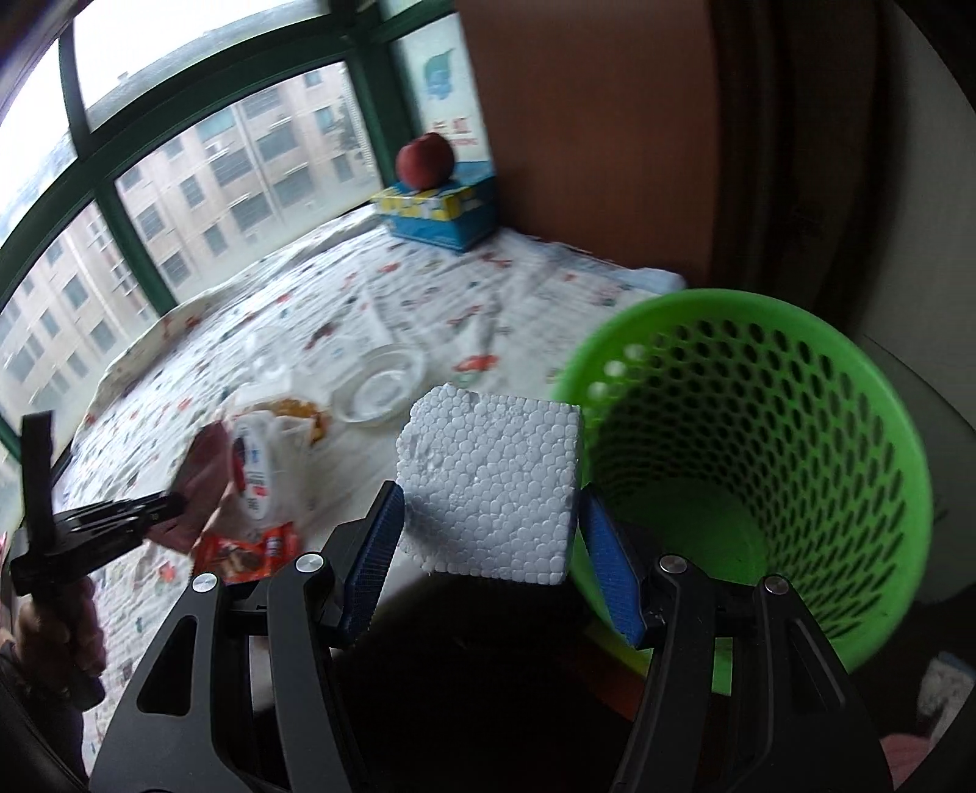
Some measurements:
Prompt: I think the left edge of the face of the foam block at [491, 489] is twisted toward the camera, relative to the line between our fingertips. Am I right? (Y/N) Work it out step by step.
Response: Normal (right, down, forward): x=-0.22, y=-0.24, z=-0.95
Line between the fingertips: x=1.00, y=0.00, z=-0.01
Result: N

